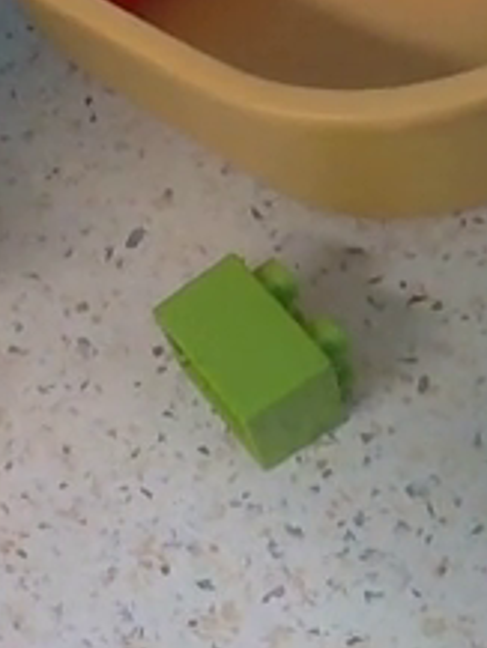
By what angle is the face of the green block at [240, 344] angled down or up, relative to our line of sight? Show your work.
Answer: Normal (right, down, forward): (-0.17, -0.38, -0.91)
Result: up by 22°
